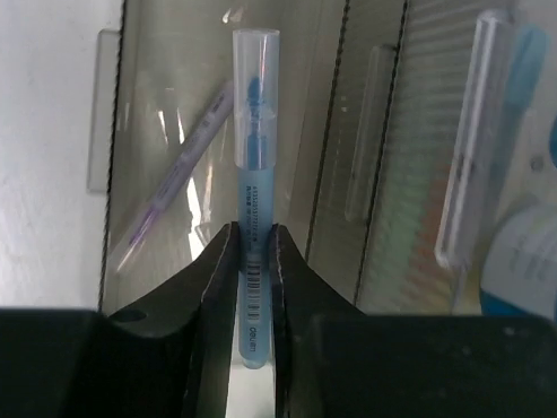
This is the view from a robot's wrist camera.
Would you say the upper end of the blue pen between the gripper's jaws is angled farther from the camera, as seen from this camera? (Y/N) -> N
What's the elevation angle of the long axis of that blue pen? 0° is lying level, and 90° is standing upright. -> 12 deg
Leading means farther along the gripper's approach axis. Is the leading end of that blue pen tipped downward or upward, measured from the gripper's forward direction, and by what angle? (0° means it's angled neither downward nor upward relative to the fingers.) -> up by 61 deg
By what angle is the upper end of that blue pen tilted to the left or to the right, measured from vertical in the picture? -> 0 deg
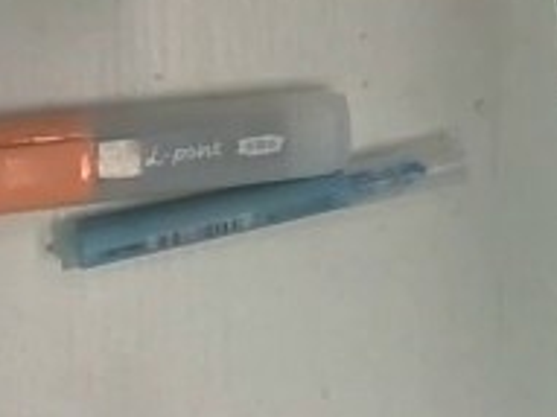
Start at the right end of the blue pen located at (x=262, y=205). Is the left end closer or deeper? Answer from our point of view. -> closer
